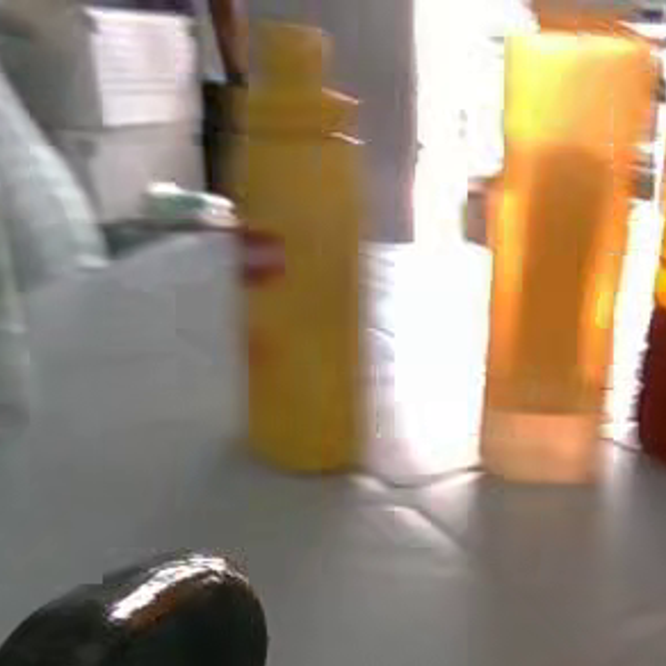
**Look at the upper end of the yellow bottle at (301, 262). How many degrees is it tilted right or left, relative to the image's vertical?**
2° left

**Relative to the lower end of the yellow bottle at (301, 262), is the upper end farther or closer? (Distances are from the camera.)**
Closer

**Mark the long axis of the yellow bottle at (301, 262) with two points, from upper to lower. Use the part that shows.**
(294, 25) and (307, 471)

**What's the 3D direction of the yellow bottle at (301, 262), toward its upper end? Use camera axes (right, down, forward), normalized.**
(0.00, -0.97, -0.24)

